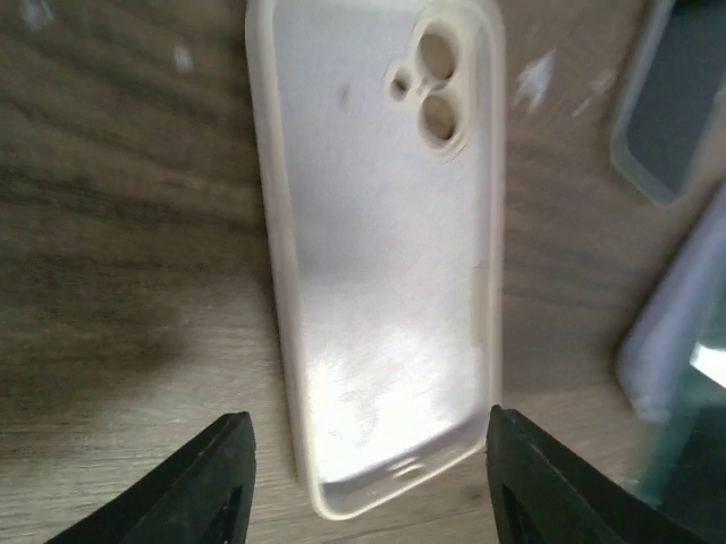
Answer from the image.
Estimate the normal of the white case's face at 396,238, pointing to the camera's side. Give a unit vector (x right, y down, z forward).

x=0.53, y=0.19, z=-0.83

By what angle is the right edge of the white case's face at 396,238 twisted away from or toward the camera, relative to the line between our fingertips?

33 degrees away from the camera

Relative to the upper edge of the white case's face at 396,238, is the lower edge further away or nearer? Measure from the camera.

further away

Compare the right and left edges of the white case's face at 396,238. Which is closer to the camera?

the left edge

